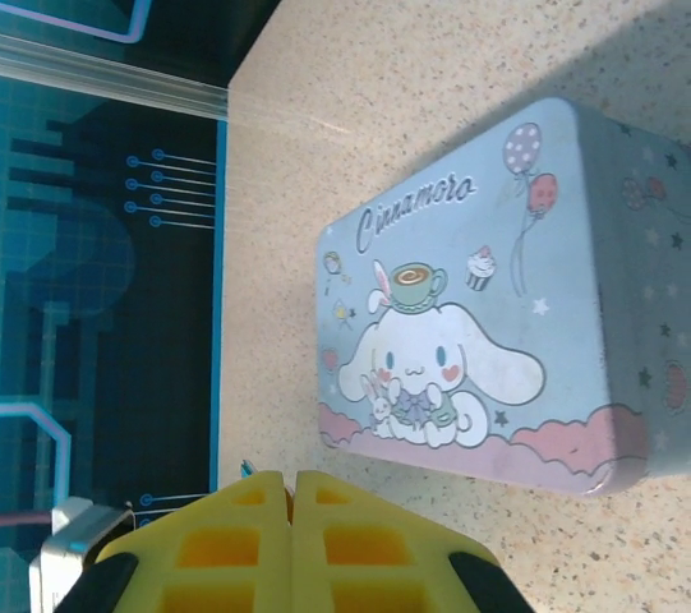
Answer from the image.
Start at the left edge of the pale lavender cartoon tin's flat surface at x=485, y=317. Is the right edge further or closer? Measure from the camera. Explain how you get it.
Normal (right, down, forward): [-0.85, -0.05, -0.52]
Result: closer
